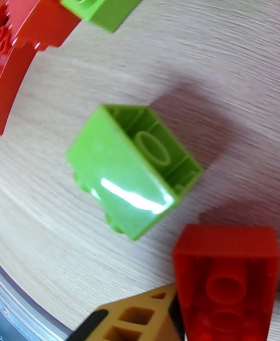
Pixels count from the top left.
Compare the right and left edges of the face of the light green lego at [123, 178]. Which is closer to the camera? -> right
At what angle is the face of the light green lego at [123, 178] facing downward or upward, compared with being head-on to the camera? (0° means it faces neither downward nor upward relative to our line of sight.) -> down by 16 deg
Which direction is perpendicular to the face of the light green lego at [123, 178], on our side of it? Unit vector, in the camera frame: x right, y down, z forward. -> x=-0.42, y=0.21, z=-0.88
